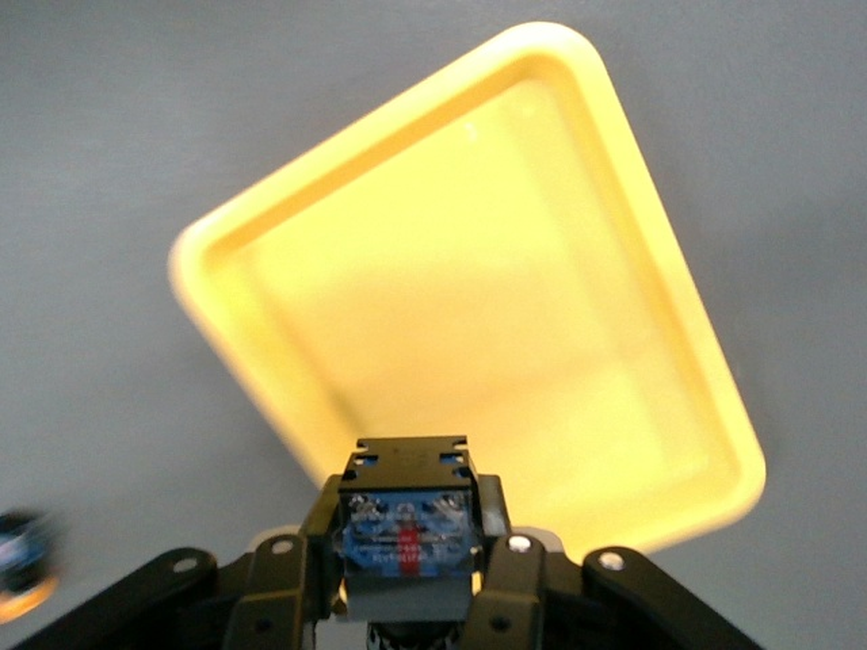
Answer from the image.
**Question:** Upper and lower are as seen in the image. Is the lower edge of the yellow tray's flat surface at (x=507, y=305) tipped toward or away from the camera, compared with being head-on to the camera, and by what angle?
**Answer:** 19 deg away

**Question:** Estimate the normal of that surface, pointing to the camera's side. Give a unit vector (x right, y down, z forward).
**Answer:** x=-0.06, y=0.36, z=-0.93

